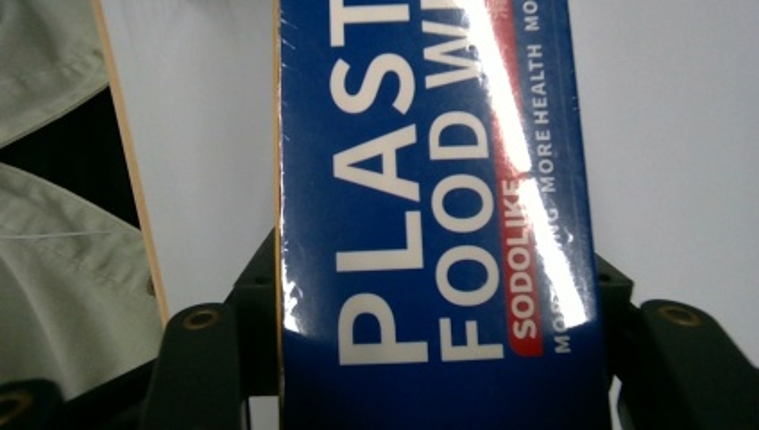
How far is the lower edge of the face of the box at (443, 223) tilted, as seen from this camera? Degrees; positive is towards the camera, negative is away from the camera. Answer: 8
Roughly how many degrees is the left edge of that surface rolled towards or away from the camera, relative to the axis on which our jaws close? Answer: 1° away from the camera
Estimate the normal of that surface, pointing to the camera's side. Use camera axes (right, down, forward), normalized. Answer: [-0.01, -0.16, -0.99]
